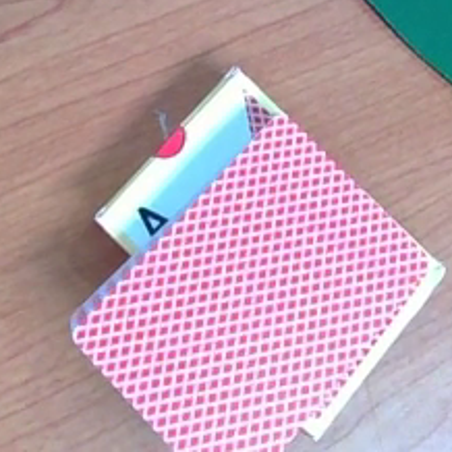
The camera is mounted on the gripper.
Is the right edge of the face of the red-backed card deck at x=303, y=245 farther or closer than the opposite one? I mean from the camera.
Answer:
farther
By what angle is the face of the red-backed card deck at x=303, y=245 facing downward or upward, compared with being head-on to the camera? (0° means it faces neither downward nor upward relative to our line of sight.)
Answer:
down by 1°
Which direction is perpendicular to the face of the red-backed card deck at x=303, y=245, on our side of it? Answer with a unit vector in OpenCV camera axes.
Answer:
(0.20, 0.01, -0.98)
